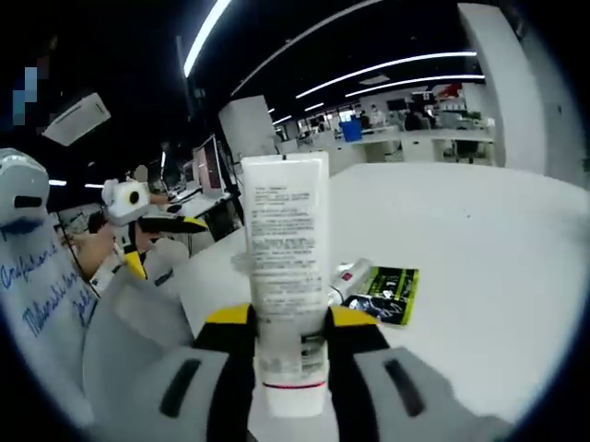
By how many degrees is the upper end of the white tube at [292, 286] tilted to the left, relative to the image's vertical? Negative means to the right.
2
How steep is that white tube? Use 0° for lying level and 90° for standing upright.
62°
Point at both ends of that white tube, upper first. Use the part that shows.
[287, 152] and [297, 416]
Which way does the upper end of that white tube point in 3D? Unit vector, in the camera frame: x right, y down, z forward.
(-0.03, -1.00, 0.00)
